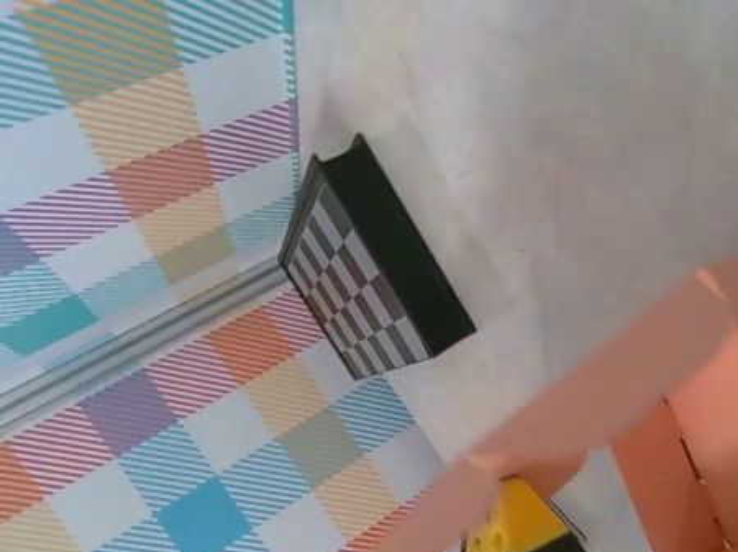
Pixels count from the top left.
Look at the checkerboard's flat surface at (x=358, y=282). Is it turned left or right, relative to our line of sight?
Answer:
left
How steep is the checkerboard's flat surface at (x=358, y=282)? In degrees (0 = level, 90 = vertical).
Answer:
0 deg
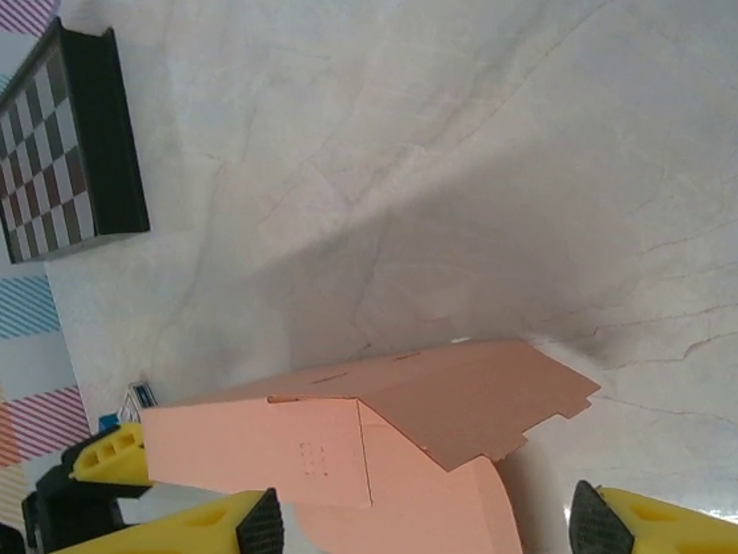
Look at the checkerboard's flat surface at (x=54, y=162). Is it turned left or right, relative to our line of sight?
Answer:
left
